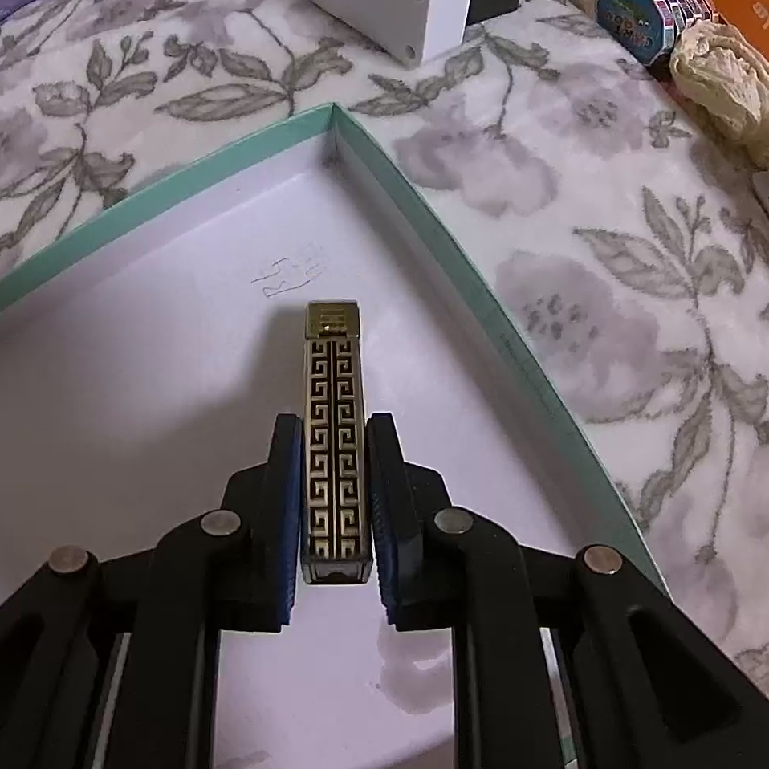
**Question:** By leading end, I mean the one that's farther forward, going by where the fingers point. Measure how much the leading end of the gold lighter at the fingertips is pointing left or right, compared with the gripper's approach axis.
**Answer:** 0 degrees

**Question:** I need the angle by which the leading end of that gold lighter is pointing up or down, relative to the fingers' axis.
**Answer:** up by 32 degrees

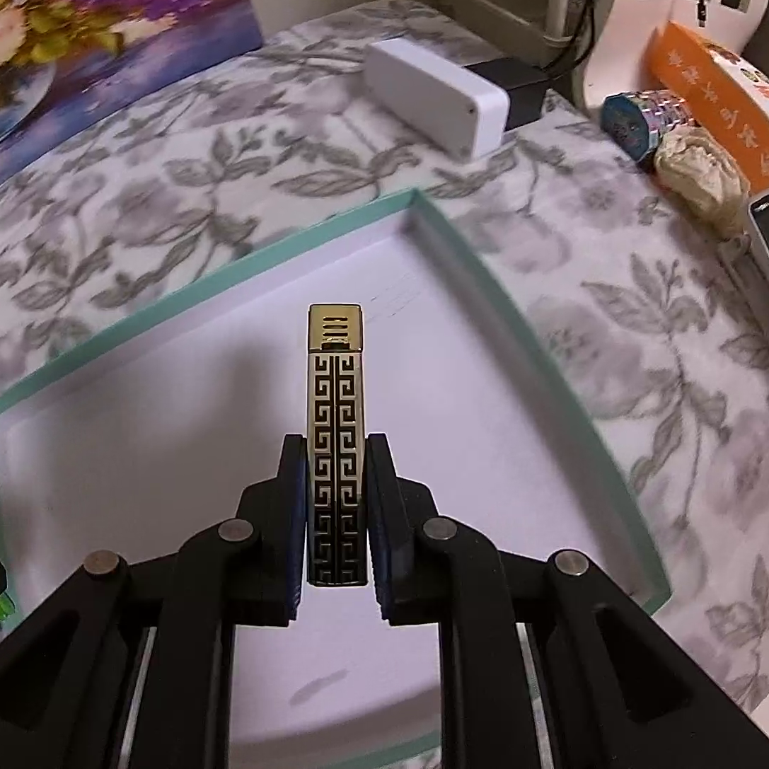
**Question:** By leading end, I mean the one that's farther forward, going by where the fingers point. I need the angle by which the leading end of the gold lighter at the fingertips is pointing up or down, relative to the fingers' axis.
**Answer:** up by 54 degrees

